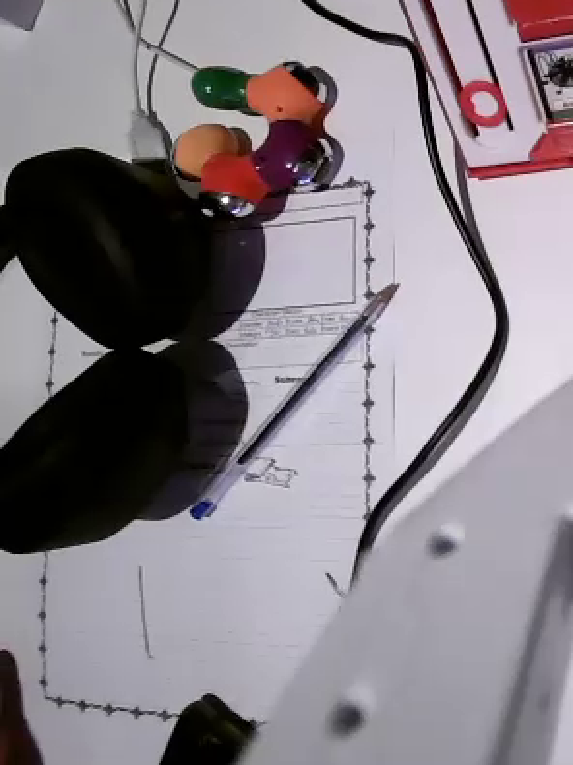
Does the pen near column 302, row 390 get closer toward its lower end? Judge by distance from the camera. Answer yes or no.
No.
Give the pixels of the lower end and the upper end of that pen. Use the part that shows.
column 192, row 516 and column 396, row 282
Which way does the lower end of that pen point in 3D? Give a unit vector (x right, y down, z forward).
(-0.54, 0.70, 0.47)
